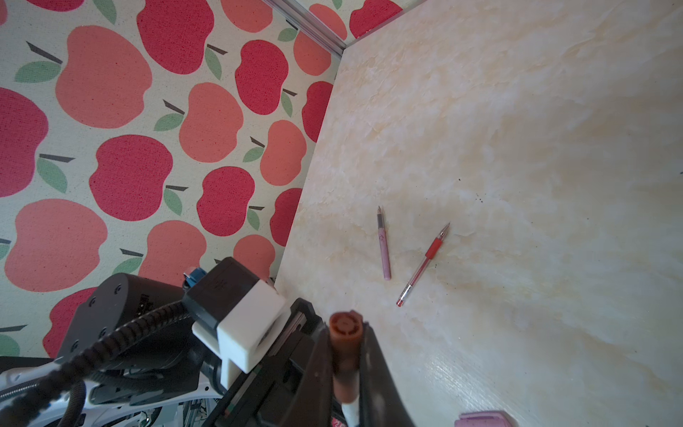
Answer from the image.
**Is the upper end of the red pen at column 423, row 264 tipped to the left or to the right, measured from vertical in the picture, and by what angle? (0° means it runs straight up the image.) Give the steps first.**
Ends: upper column 450, row 223; lower column 397, row 305
Result: 33° to the right.

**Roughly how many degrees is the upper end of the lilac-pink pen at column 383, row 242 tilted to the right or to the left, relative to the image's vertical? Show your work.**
Ends: upper column 378, row 206; lower column 387, row 279
Result: 7° to the left.

